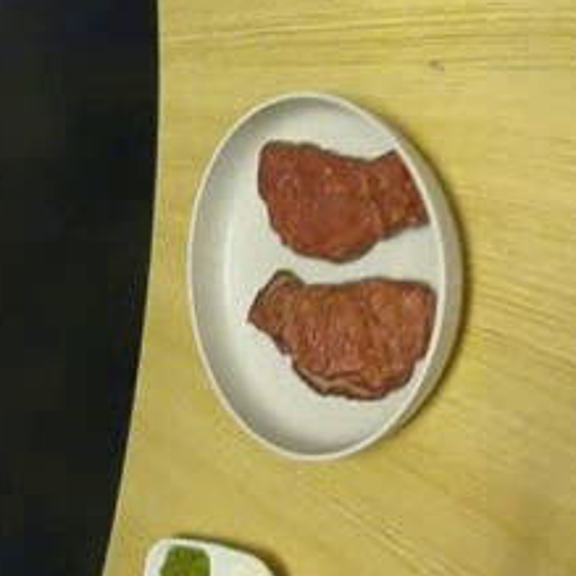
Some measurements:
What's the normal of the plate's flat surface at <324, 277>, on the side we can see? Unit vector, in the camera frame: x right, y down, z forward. [-0.77, 0.07, -0.63]
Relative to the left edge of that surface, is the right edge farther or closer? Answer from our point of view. Closer
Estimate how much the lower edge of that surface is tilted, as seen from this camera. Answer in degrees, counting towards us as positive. -6
